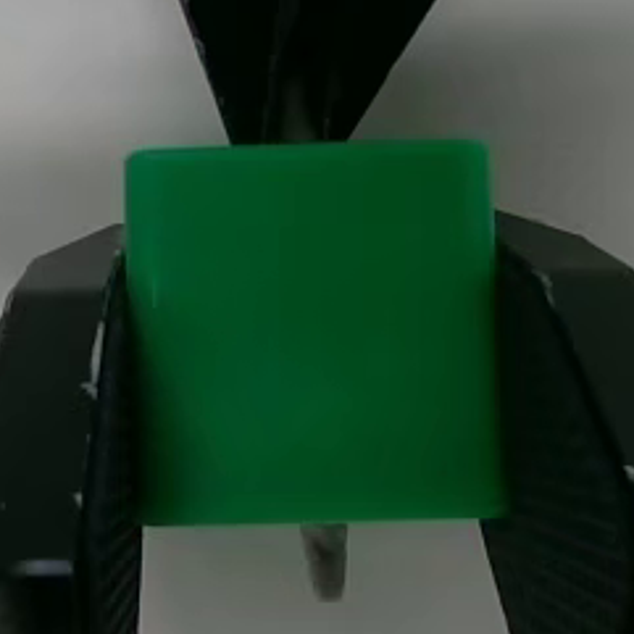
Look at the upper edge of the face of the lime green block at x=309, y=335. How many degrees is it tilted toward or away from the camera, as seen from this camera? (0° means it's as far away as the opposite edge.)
3° toward the camera
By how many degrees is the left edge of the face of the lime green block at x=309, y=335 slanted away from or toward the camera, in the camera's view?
4° toward the camera
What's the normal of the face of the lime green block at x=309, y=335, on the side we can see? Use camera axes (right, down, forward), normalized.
(0.09, 0.04, -1.00)
